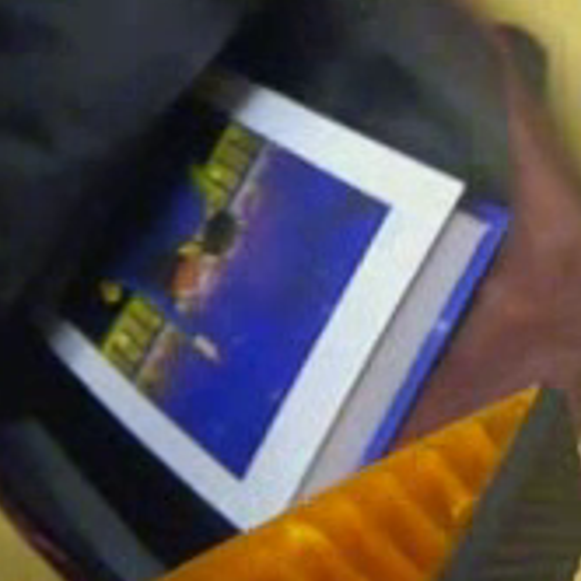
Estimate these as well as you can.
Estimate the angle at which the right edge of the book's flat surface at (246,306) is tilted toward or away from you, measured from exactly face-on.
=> Toward by 43 degrees.
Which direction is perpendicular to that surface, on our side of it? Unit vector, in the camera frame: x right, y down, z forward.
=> [-0.65, -0.16, -0.75]
